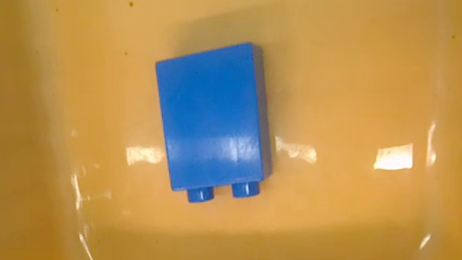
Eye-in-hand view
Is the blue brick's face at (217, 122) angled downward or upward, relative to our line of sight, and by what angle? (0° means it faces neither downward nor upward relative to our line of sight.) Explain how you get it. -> Normal (right, down, forward): x=-0.23, y=0.01, z=-0.97
Result: 0°
